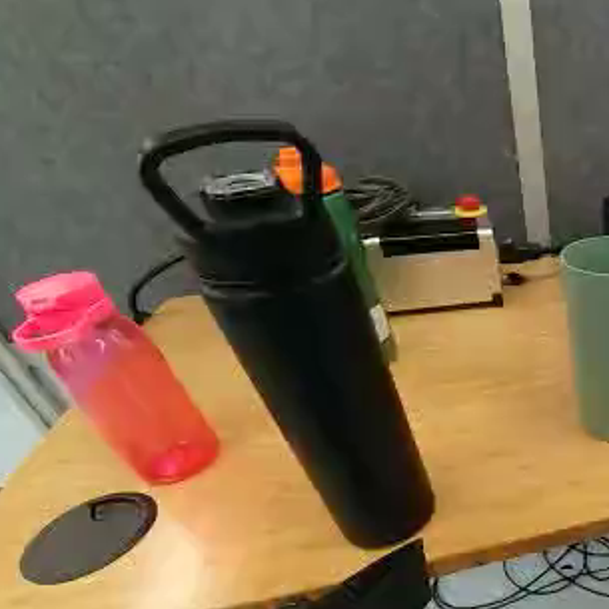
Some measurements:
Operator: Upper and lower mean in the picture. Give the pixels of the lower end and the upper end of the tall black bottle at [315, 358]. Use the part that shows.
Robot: [397, 540] and [212, 122]
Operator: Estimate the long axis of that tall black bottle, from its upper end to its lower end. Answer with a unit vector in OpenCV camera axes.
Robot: (0.28, 0.88, 0.38)
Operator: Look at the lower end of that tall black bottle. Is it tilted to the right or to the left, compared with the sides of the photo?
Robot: Right.
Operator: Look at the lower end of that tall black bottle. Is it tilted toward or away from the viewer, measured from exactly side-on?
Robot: Away.
